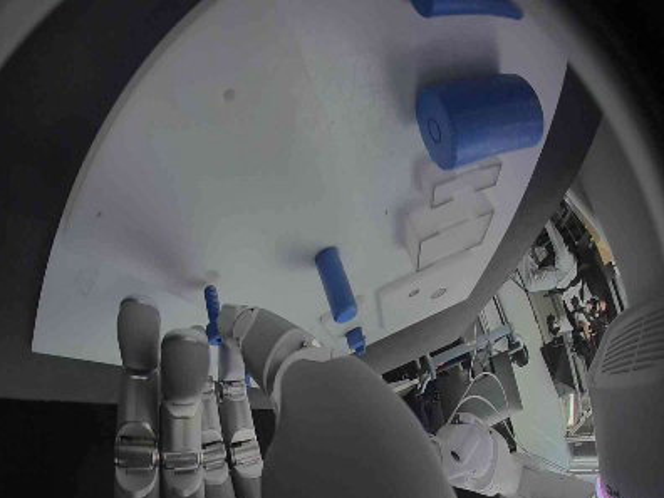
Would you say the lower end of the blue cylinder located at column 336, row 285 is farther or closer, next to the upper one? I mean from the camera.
closer
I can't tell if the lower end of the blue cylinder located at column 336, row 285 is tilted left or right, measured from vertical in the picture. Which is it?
right
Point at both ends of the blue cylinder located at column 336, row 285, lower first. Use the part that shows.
column 348, row 321 and column 324, row 250
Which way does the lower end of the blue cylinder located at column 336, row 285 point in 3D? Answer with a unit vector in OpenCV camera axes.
(0.33, 0.72, -0.60)
